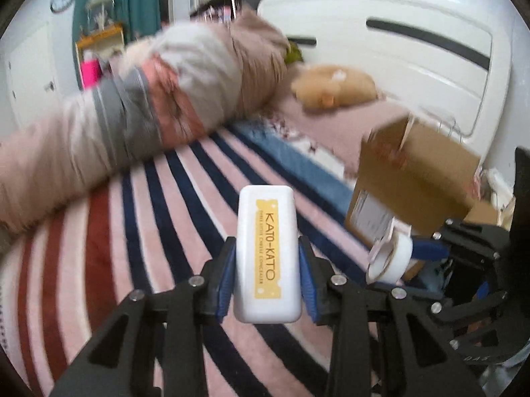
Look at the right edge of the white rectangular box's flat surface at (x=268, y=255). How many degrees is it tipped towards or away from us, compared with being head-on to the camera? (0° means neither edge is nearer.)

1 degree away

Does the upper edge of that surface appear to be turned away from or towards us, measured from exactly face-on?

away

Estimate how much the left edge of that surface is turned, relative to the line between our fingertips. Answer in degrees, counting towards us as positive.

0

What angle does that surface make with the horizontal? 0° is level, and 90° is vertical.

17 degrees

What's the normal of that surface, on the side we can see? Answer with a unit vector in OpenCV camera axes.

x=0.00, y=-0.49, z=-0.87

